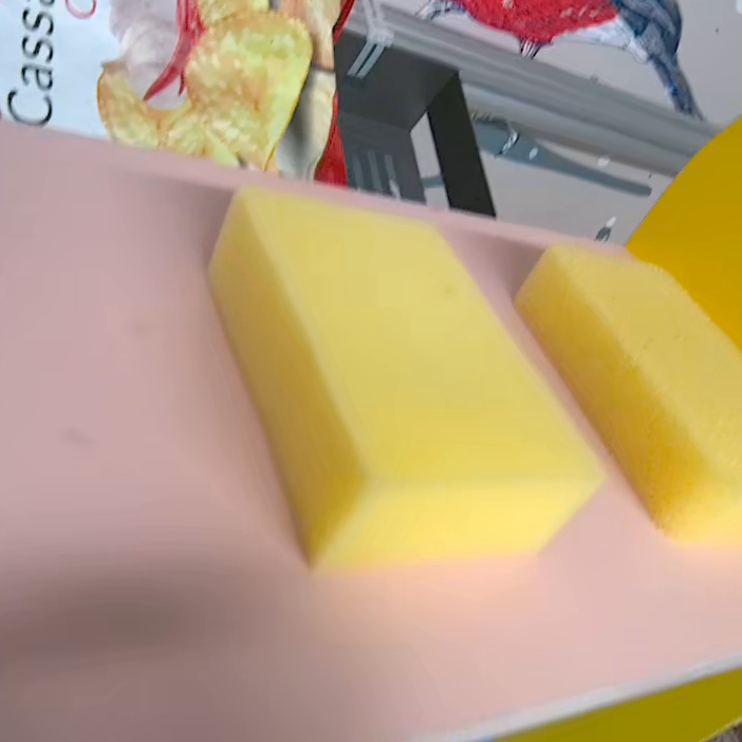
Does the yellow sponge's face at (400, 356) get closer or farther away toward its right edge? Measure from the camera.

farther away

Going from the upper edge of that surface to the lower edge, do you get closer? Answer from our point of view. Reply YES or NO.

YES

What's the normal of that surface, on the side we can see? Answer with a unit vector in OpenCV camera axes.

[0.42, -0.70, -0.57]

